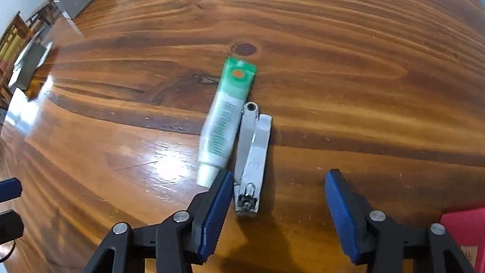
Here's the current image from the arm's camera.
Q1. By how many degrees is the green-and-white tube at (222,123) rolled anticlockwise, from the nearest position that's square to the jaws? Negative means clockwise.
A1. -13

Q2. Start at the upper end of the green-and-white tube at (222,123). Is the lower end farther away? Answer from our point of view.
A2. nope

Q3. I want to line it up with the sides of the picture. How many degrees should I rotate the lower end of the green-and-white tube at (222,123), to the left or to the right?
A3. turn it 17° to the right

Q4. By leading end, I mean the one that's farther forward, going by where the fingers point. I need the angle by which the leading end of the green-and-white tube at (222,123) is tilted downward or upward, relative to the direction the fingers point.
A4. 49° upward

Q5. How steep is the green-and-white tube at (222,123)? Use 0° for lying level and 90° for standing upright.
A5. 1°

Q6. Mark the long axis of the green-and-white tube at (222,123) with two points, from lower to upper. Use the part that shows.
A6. (204,187) and (243,60)

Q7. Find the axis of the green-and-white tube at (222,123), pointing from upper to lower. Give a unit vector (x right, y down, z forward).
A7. (-0.24, 0.92, -0.32)

